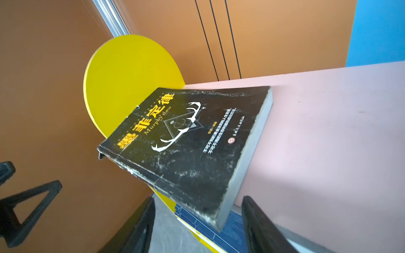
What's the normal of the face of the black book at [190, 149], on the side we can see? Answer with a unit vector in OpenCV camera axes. x=-0.33, y=-0.74, z=-0.59
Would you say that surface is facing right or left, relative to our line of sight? left
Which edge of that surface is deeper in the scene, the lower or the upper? the upper edge
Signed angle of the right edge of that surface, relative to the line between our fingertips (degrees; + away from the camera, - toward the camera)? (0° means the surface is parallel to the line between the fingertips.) -20
